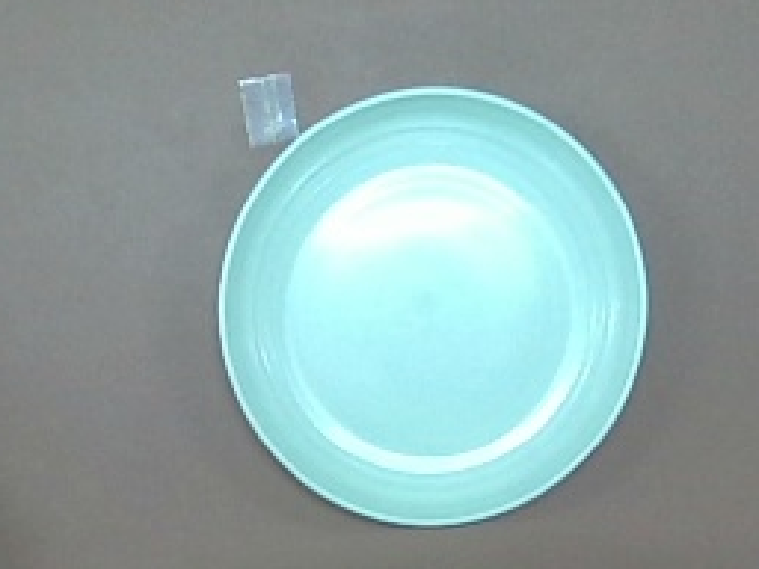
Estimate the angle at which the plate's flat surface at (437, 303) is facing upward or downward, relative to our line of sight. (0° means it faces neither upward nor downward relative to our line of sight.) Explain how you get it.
Normal (right, down, forward): [0.05, -0.05, -1.00]
Result: Upward by 2 degrees
